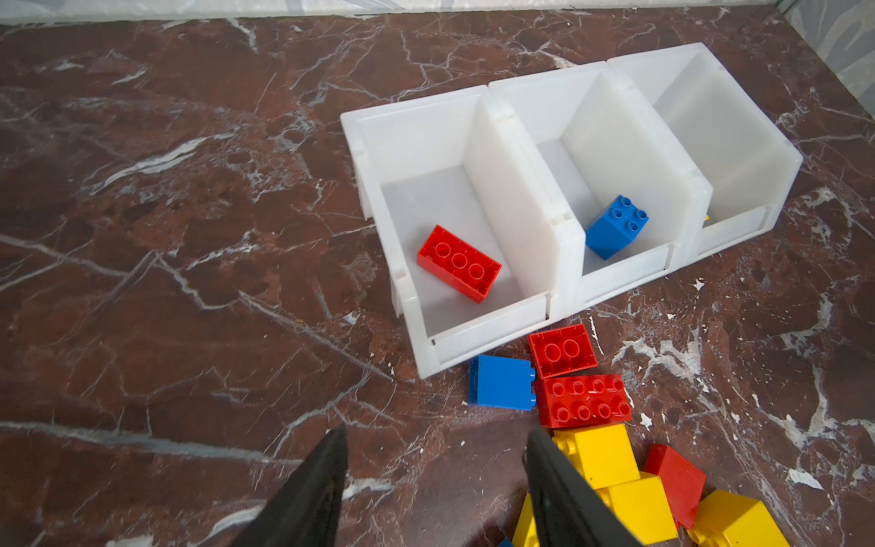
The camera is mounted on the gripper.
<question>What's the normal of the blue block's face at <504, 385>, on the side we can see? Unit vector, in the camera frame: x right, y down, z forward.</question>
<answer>[0.11, -0.37, -0.92]</answer>
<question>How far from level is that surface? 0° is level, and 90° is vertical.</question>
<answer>0°</answer>
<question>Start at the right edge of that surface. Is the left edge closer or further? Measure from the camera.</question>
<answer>Closer</answer>
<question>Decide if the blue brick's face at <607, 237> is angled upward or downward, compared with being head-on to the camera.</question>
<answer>Down</answer>
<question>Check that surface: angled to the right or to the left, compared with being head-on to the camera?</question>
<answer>Left</answer>
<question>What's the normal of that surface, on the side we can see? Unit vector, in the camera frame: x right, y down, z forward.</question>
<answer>[-0.68, 0.64, -0.35]</answer>
